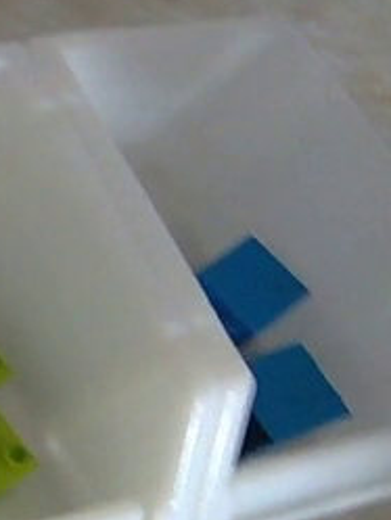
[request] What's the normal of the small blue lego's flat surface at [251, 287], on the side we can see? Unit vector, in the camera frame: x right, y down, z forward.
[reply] x=0.58, y=-0.52, z=-0.63
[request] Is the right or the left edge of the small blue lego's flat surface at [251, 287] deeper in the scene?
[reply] right
